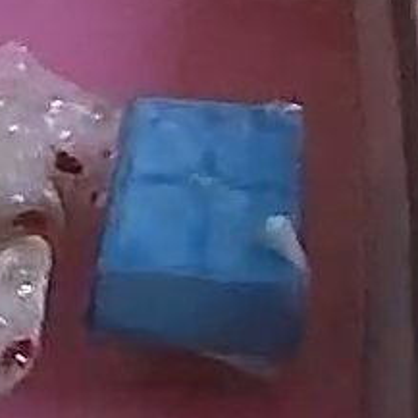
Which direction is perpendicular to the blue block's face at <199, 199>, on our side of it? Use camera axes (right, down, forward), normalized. (0.06, -0.72, -0.69)
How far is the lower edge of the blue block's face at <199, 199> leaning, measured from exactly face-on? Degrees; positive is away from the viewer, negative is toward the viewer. -47
